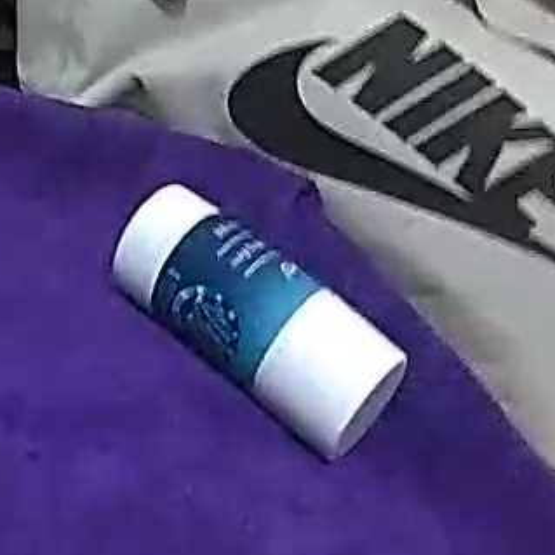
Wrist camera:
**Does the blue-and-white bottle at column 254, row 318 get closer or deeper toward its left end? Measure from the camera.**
deeper

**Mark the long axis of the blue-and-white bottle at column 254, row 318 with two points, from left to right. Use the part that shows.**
column 128, row 217 and column 373, row 427

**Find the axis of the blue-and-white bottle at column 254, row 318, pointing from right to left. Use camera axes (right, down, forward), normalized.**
[-0.76, -0.60, 0.26]

